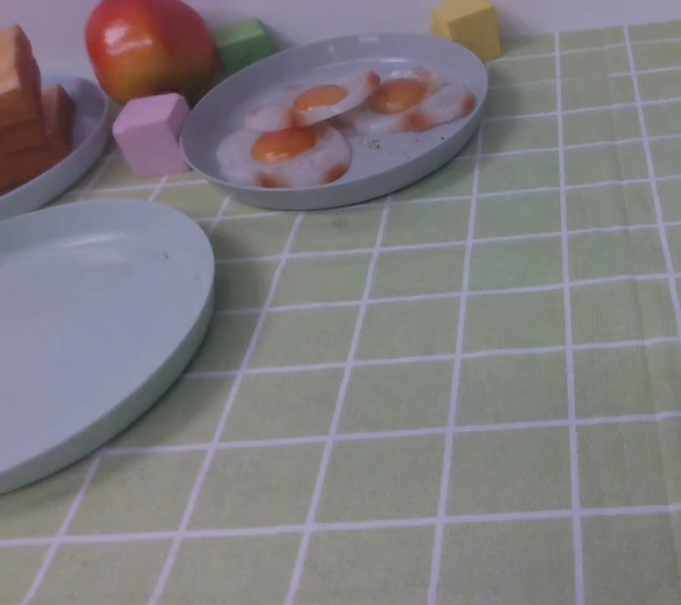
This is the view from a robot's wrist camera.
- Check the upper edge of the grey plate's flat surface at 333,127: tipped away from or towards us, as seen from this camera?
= Away
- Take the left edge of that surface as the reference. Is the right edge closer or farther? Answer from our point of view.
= Closer
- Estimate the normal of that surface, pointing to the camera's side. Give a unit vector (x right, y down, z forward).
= [-0.28, -0.73, -0.63]
